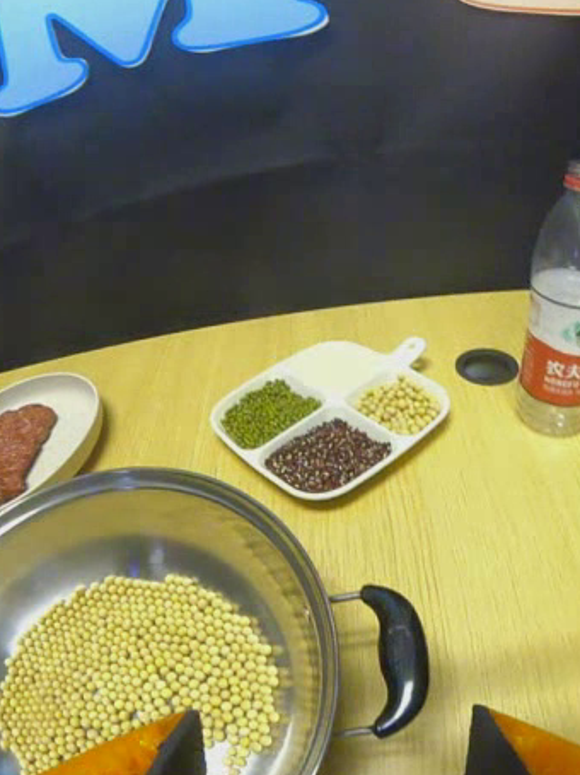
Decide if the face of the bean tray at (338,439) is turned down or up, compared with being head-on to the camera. up
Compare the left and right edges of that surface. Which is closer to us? right
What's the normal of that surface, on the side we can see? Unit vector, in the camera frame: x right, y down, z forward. (-0.22, -0.78, -0.59)
